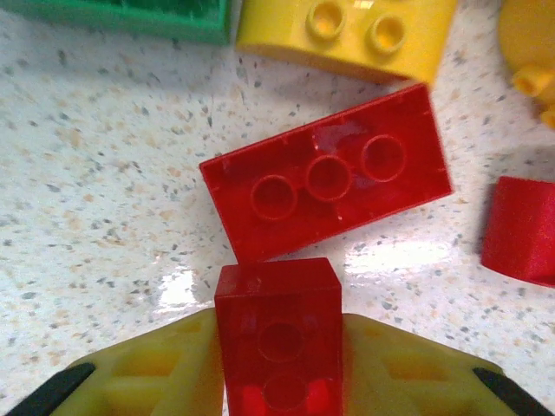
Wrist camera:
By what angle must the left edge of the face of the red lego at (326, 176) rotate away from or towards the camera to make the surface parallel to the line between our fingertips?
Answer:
Turn it 3° away from the camera.
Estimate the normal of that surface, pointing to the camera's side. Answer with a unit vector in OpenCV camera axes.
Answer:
[0.03, 0.20, -0.98]
